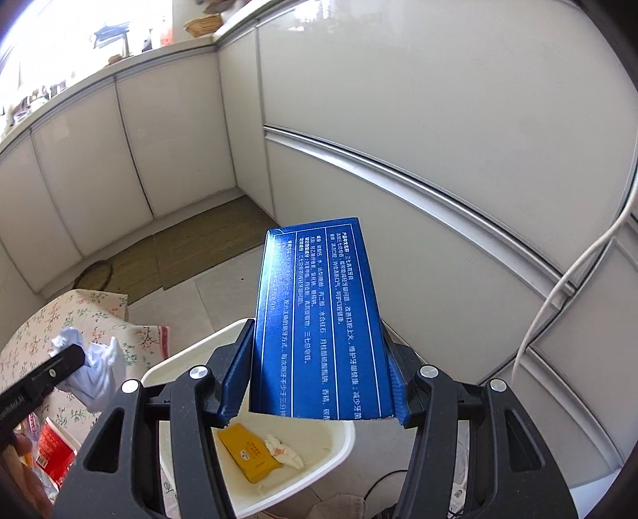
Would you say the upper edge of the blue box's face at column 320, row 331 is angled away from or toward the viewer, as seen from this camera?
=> away
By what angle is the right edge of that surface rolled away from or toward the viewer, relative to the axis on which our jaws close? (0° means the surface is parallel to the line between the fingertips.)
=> 6° toward
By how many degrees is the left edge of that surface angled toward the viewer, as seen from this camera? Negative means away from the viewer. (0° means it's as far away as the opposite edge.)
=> -5
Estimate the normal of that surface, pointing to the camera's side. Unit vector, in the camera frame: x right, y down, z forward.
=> (-0.09, -0.69, -0.72)
